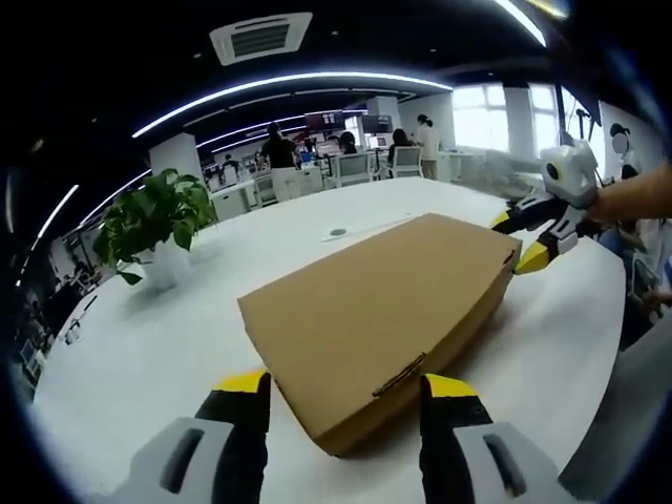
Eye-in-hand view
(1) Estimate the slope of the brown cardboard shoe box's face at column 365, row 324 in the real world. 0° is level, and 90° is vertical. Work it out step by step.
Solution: Normal (right, down, forward): (-0.16, -0.87, -0.46)
Up: (-0.16, -0.88, -0.44)
Result: 1°
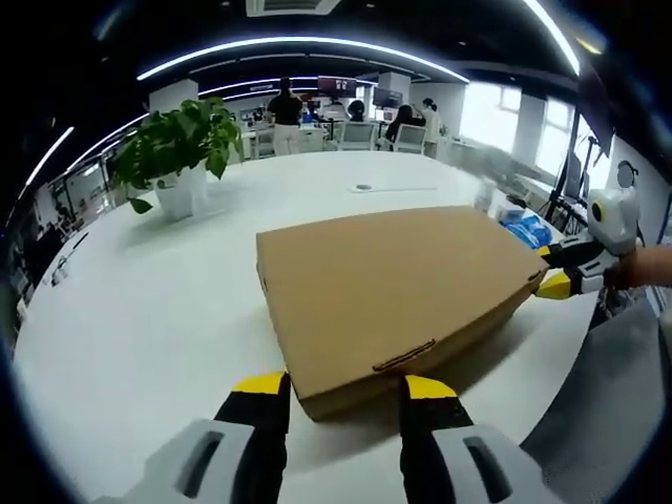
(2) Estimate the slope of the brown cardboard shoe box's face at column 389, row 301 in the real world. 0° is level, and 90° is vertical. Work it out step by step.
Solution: Normal (right, down, forward): (0.02, -0.80, -0.60)
Up: (0.02, -0.81, -0.58)
Result: 1°
